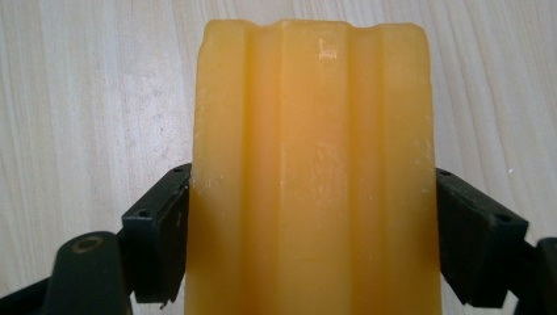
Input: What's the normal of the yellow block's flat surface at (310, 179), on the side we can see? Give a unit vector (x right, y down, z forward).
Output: [0.01, -0.14, -0.99]
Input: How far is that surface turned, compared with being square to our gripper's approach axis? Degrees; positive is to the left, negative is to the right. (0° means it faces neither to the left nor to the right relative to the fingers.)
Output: 0
